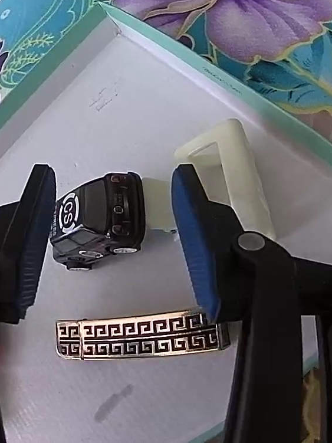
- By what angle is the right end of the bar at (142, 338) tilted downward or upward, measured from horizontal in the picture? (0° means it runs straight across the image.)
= 3 degrees up
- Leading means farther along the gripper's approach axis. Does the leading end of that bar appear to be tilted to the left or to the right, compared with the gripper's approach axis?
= left
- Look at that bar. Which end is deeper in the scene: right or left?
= left
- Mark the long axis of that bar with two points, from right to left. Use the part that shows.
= (229, 328) and (55, 338)
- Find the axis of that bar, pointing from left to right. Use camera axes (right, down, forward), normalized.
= [0.91, -0.21, -0.35]
